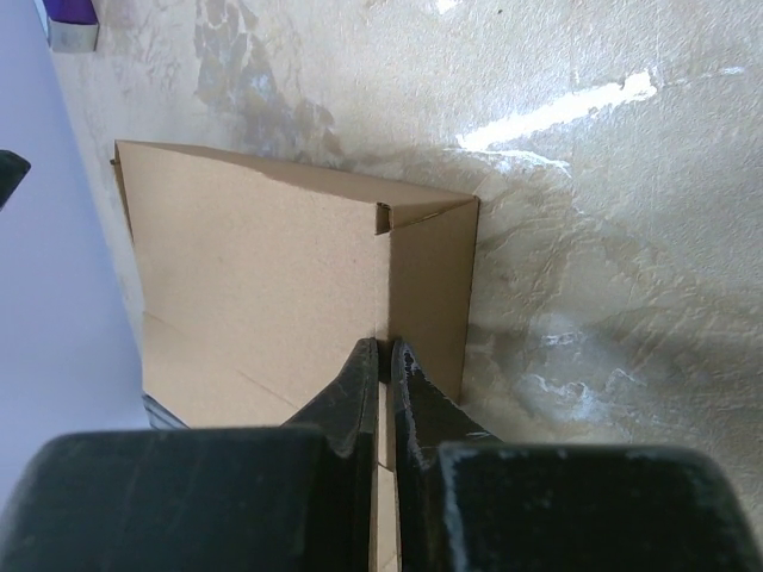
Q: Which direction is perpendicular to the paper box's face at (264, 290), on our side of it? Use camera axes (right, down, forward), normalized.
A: x=-0.67, y=0.24, z=-0.71
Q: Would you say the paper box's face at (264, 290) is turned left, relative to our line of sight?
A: Yes.
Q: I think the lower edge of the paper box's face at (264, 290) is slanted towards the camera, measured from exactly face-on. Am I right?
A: No.
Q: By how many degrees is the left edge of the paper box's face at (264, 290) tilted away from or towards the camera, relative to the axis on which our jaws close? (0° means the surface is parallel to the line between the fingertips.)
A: Away by 41 degrees.
